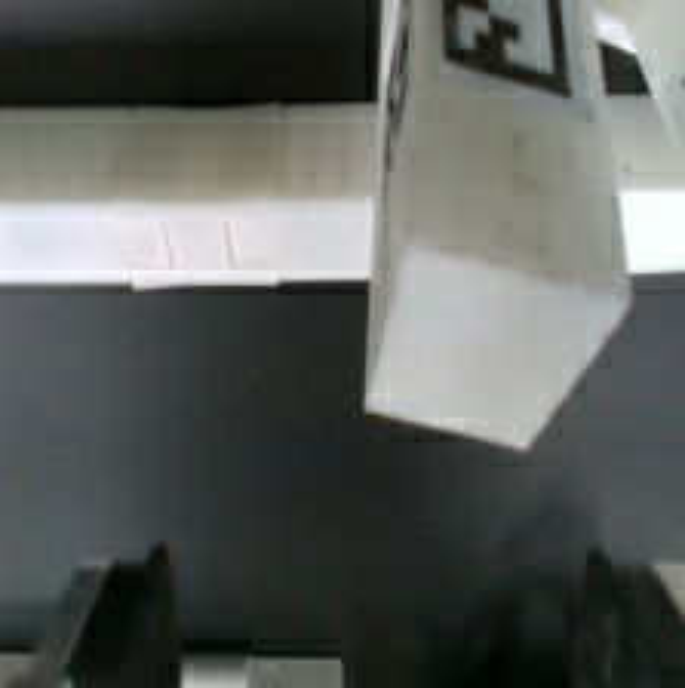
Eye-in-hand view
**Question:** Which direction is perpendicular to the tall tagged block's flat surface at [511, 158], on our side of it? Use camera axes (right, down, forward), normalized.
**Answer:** [0.11, -0.46, -0.88]

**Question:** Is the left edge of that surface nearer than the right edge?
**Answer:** yes

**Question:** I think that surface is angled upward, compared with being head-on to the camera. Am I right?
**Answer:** yes

